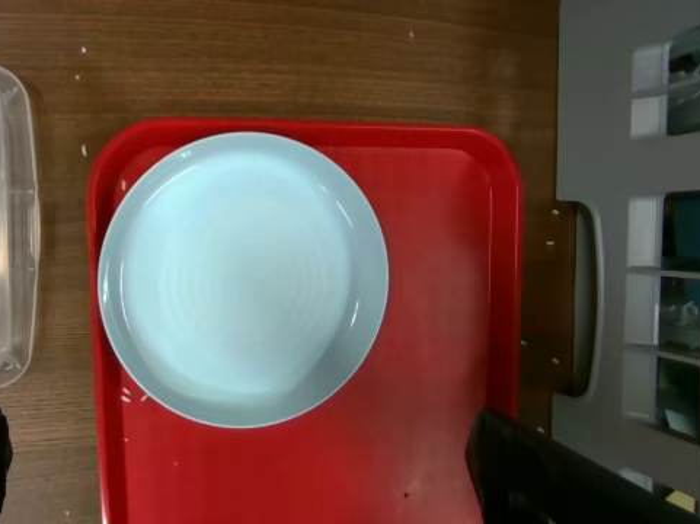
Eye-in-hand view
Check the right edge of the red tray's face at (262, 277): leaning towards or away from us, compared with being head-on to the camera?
away
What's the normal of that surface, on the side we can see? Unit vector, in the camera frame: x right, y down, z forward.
(0.44, 0.07, -0.90)
